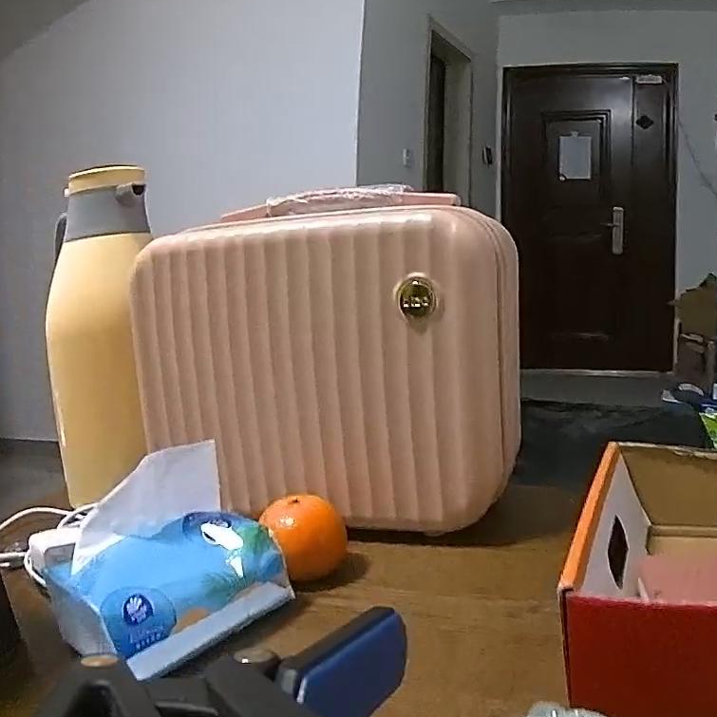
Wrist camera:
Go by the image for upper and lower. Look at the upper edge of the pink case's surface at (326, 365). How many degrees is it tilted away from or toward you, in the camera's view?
Toward me by 11 degrees.
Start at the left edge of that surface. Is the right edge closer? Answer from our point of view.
Yes.
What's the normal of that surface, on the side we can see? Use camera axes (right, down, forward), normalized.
[-0.37, 0.17, -0.91]
